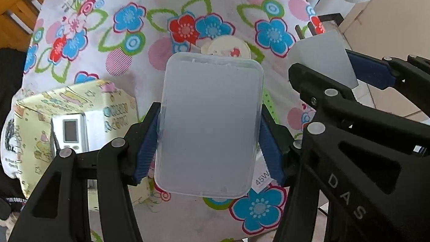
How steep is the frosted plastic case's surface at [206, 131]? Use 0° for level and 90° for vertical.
11 degrees
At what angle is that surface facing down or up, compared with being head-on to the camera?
down by 7 degrees
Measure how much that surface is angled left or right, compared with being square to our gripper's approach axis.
left by 2 degrees
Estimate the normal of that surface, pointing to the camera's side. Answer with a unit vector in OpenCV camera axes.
(0.03, 0.07, -1.00)
